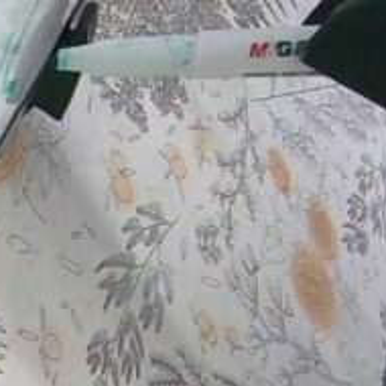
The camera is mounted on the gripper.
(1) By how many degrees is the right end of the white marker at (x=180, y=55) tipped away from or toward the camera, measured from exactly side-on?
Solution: Toward by 4 degrees.
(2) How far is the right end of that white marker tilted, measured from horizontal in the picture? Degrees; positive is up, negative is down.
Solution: 2
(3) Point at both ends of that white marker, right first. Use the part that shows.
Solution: (x=319, y=50) and (x=56, y=60)
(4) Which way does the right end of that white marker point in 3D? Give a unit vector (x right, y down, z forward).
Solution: [0.99, 0.11, -0.03]
